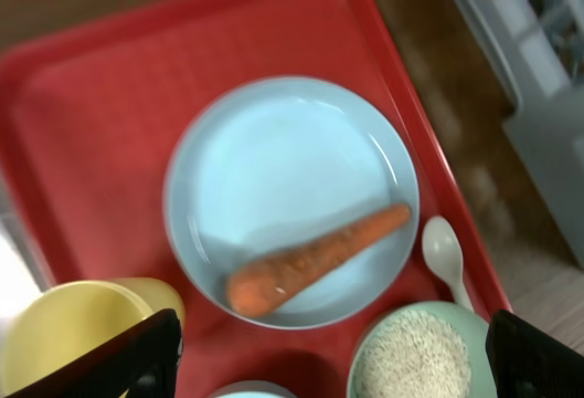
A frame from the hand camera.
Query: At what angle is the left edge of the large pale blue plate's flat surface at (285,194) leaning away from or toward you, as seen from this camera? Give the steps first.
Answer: Normal (right, down, forward): [0.04, -0.07, -1.00]
Result: 1° toward
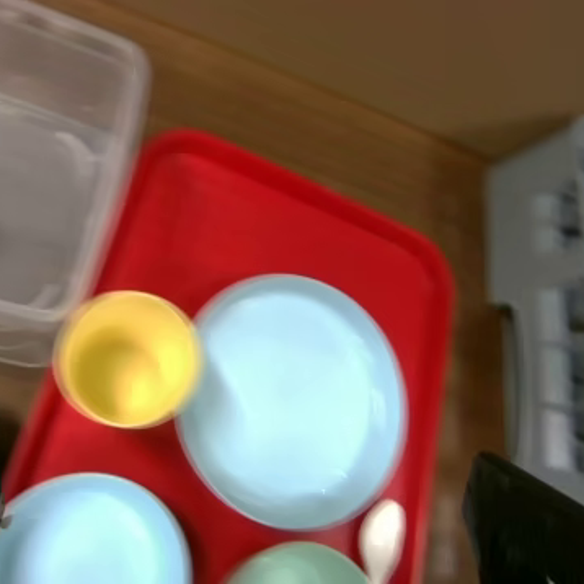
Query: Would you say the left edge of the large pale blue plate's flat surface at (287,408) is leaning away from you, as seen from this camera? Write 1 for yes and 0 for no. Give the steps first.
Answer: Normal (right, down, forward): [0.43, -0.27, -0.86]
Result: 0
